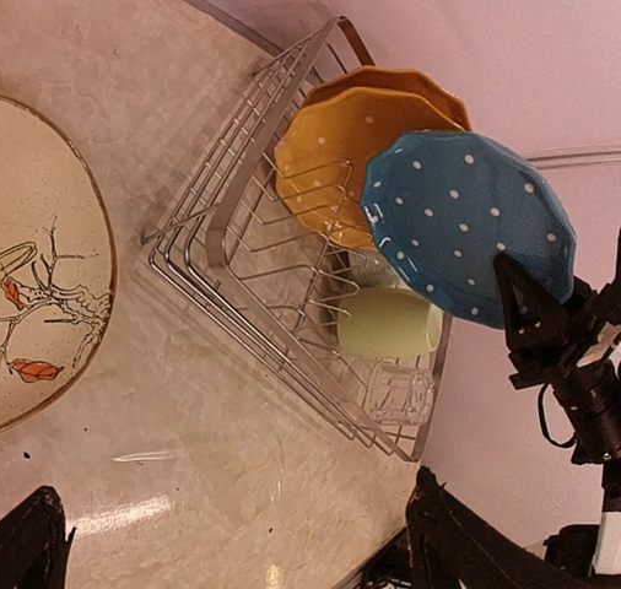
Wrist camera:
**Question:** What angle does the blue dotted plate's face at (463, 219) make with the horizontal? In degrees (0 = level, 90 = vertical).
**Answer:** 80°.

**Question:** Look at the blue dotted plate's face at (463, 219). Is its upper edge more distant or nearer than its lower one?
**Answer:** Nearer.

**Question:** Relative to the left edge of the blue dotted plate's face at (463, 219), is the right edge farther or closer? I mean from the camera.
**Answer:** Closer.

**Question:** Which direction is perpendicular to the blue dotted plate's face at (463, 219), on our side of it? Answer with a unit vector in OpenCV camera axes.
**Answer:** [-0.56, 0.62, -0.55]

